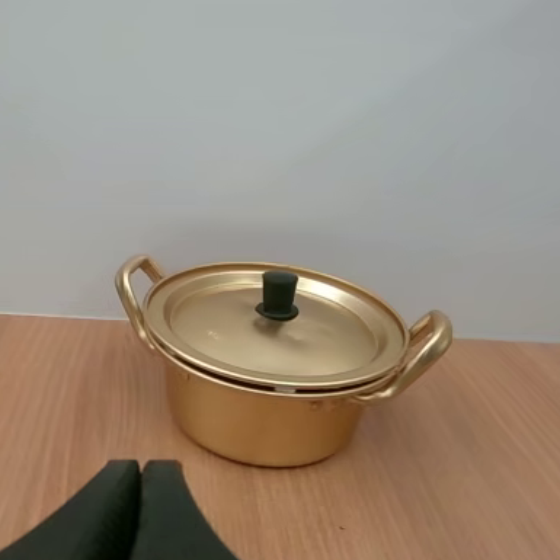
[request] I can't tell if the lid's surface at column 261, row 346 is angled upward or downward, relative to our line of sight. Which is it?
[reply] up
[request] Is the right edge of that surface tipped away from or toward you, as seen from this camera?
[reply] away
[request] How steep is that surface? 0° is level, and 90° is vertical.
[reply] 1 degree
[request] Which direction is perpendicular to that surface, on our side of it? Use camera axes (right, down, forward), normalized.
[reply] (0.12, -0.92, -0.38)
